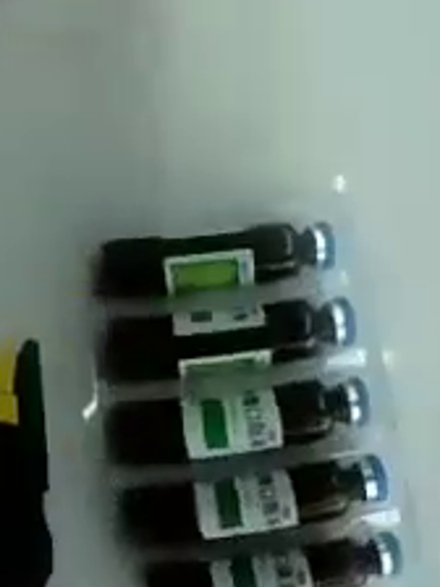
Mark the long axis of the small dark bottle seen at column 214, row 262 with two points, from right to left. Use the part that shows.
column 334, row 244 and column 93, row 275
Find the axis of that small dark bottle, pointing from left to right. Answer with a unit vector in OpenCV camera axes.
(0.99, -0.14, 0.08)
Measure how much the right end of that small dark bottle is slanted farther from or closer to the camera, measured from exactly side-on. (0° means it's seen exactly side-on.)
5 deg farther
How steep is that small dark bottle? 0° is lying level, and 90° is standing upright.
0 deg
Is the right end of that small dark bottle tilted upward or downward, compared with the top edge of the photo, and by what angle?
7 deg up
